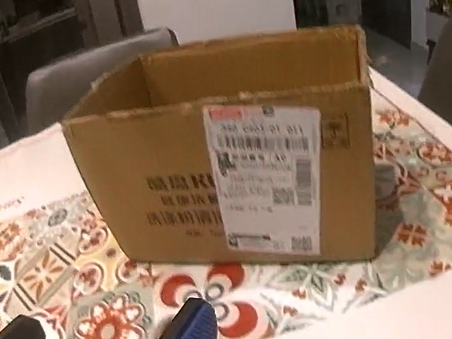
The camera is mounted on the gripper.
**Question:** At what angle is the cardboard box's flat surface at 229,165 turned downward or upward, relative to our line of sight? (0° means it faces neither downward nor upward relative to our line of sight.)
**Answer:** 37 degrees downward.

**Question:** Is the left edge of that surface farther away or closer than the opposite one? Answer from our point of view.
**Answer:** Farther away.

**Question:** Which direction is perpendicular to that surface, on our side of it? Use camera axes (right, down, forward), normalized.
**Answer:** (-0.25, 0.59, -0.77)

